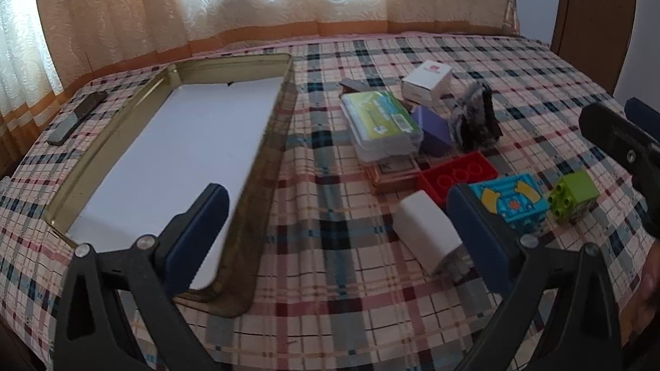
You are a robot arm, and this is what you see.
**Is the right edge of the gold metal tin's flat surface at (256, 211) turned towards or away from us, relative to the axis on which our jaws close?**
Away from us

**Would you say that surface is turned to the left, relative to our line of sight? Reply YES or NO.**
NO

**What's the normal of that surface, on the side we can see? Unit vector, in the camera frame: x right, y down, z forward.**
(1.00, -0.01, -0.08)

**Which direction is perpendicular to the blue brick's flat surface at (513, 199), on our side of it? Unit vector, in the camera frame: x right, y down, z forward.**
(-0.06, -0.63, -0.78)

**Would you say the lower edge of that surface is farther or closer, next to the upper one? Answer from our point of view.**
Closer

